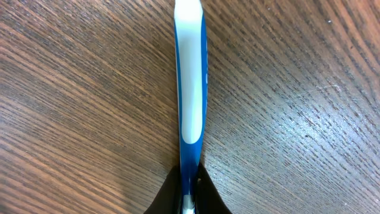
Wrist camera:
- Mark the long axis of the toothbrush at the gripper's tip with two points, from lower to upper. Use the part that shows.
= (188,213) and (194,0)
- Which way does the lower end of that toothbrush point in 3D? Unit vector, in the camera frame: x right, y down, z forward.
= x=-0.02, y=0.91, z=0.41
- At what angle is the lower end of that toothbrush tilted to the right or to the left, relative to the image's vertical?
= 1° left
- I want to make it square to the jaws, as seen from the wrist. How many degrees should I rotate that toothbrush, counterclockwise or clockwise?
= Turn it 1° CCW
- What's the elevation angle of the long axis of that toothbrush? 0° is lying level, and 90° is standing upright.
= 5°
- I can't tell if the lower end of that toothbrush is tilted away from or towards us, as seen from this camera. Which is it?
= Away
